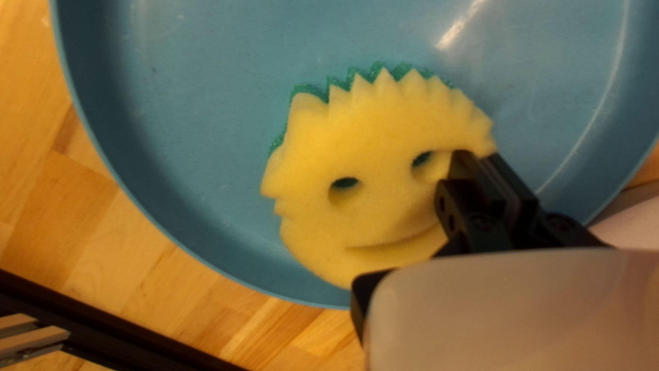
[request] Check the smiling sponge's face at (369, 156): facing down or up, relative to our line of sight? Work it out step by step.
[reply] Normal (right, down, forward): (0.08, 0.52, -0.85)
Result: Down.
